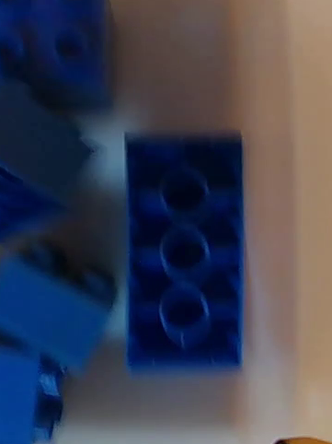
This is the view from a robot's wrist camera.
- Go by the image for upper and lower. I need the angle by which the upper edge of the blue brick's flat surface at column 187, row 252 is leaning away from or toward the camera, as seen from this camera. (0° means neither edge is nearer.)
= toward the camera by 4°
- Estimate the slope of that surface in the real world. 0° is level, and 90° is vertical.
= 2°
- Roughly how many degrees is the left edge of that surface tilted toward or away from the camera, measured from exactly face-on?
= 0°
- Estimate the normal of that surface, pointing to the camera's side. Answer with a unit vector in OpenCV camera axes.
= [-0.03, 0.02, -1.00]
